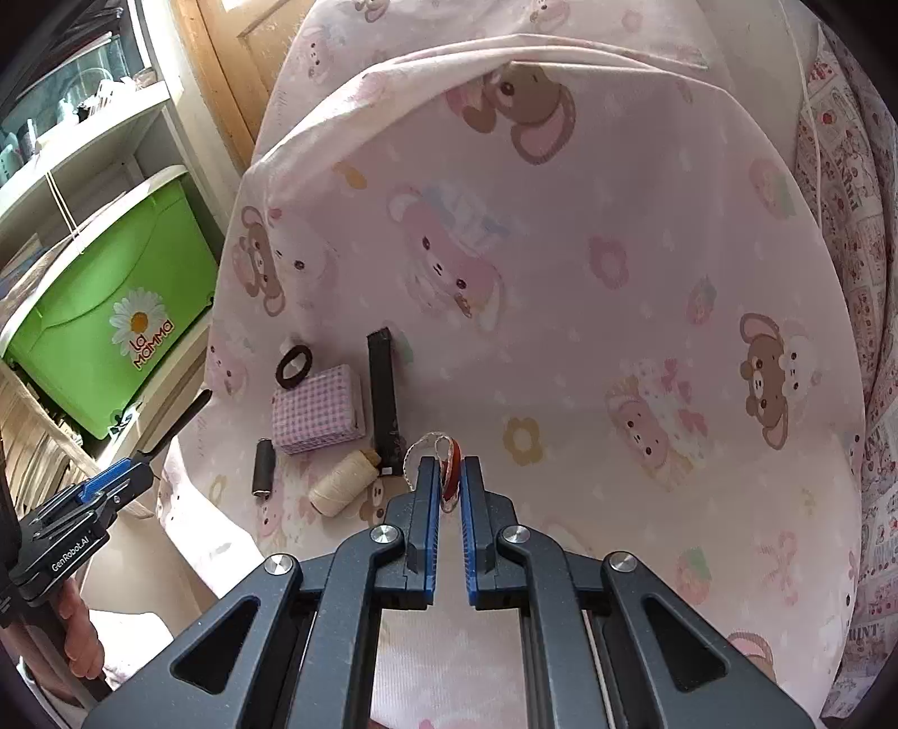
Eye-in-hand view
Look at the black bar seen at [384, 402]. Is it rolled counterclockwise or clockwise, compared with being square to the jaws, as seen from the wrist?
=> counterclockwise
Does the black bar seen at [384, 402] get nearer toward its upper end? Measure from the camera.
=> nope
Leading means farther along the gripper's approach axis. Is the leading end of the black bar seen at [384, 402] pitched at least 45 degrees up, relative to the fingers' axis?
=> yep
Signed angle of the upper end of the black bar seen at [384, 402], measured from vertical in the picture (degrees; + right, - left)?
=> -6
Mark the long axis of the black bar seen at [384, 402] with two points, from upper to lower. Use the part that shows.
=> [378, 328] and [392, 476]
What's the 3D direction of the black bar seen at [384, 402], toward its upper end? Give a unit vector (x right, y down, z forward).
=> [-0.14, -0.95, 0.29]
